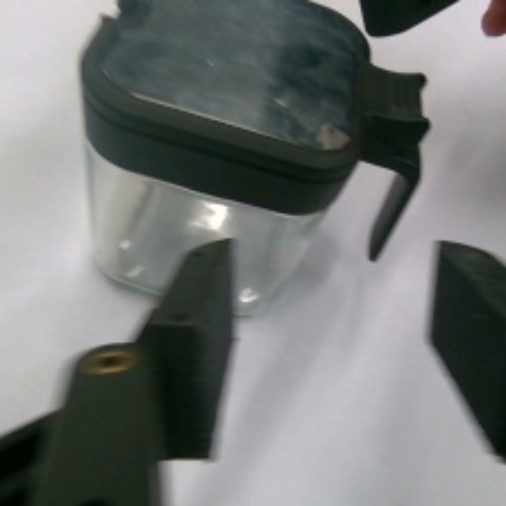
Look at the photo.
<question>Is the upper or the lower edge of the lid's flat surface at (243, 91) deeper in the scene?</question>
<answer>the upper edge</answer>
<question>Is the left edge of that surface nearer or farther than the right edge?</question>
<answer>nearer</answer>
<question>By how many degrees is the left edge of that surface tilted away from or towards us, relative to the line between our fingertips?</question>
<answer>16° towards us</answer>
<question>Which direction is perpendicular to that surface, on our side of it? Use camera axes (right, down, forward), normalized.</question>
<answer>x=0.22, y=-0.54, z=-0.81</answer>
